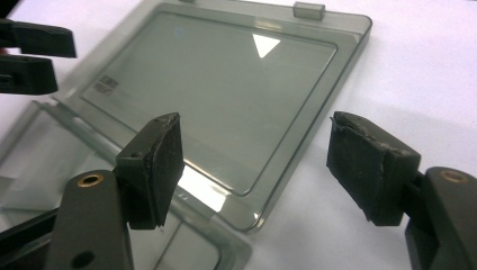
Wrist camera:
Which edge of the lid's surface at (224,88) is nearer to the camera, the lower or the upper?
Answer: The lower edge
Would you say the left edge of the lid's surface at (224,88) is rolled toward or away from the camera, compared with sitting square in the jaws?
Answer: Away from the camera
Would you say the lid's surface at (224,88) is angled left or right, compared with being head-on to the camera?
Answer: Left
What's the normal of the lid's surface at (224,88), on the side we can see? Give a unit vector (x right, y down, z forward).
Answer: (-0.37, -0.36, -0.86)
